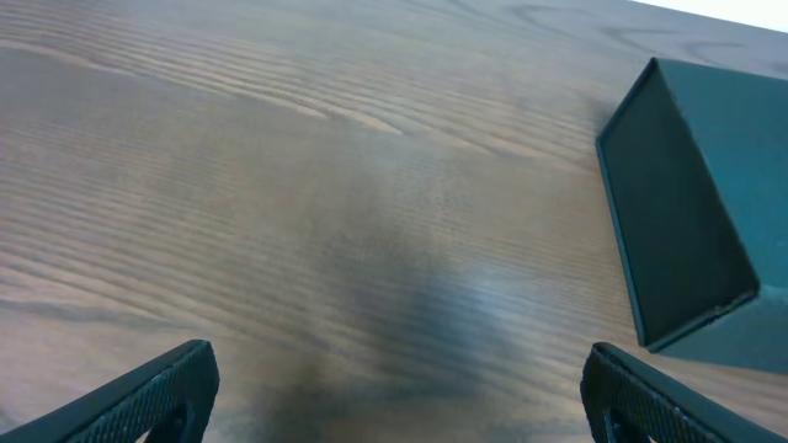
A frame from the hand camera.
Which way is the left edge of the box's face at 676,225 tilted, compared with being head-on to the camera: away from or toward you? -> away
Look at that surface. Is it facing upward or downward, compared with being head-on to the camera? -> up
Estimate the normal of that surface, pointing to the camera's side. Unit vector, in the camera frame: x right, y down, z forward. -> [-0.99, -0.16, 0.01]
